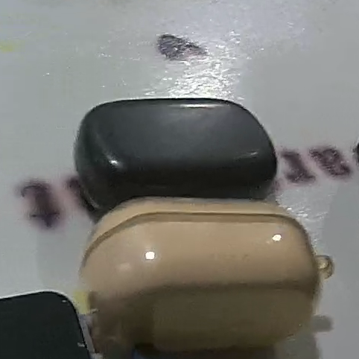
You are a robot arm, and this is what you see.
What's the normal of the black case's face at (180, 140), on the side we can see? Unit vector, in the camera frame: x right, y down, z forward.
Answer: (0.22, -0.68, -0.70)
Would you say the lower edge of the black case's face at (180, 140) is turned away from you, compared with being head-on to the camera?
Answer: no
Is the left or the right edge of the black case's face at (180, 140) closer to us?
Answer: left
